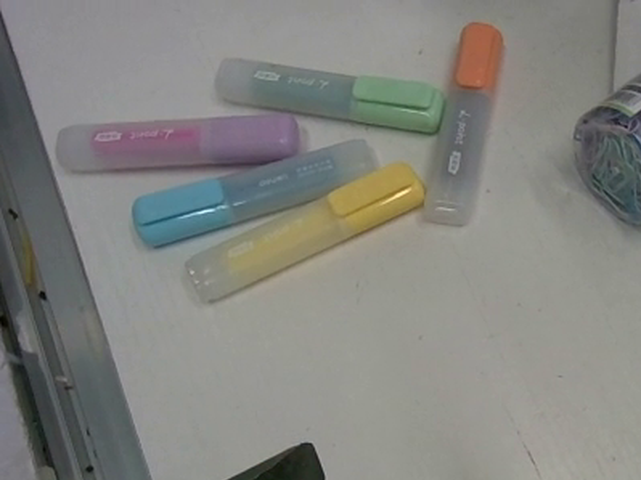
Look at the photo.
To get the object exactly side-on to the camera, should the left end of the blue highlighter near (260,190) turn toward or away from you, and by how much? turn it 5 degrees toward me
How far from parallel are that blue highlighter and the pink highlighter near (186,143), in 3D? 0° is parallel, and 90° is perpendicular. 21 degrees
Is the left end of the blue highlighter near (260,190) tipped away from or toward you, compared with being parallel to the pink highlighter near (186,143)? toward me
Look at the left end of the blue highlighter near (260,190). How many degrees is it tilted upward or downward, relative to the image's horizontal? 17 degrees downward
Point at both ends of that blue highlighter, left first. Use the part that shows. (136,227) and (375,155)
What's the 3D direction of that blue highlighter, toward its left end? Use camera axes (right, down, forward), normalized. (-0.94, 0.33, 0.02)
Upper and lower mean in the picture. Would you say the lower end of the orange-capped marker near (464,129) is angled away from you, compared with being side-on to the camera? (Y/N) N
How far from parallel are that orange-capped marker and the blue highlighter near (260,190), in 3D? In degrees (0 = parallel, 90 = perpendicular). 59 degrees
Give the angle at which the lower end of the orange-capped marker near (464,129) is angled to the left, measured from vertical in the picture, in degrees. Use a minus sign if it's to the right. 11
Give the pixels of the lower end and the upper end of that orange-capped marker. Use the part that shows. (445,224) and (486,24)
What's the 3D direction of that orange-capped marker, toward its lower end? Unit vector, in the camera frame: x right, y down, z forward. (-0.24, 0.89, -0.38)
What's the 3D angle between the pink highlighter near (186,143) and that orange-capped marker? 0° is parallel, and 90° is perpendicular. 79 degrees
